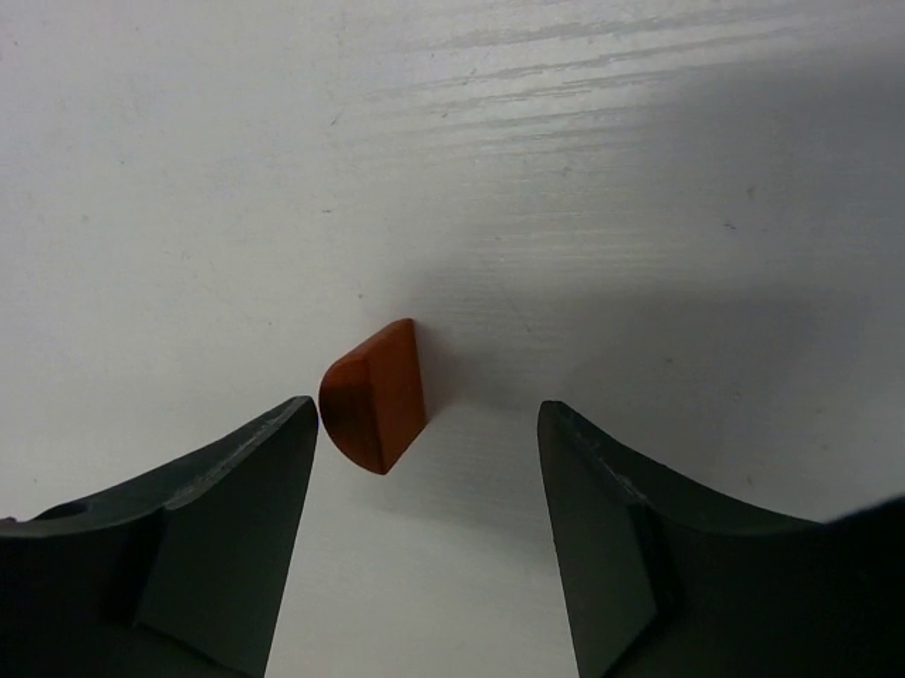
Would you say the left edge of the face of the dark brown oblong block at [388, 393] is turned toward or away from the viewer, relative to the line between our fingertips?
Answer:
toward the viewer
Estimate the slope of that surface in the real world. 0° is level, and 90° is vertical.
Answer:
87°
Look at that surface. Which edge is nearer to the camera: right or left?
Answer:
the left edge
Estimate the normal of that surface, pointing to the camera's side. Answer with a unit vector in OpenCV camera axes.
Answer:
(0.91, 0.00, -0.42)
